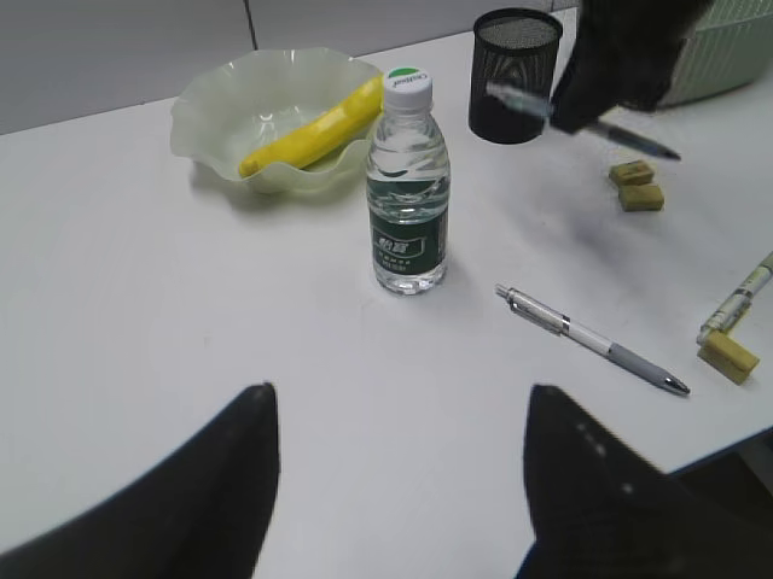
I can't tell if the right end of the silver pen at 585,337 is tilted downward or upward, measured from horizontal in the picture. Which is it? Down
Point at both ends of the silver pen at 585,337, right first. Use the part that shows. 689,392 and 493,289
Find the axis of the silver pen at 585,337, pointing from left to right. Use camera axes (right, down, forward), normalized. (0.78, 0.45, -0.43)
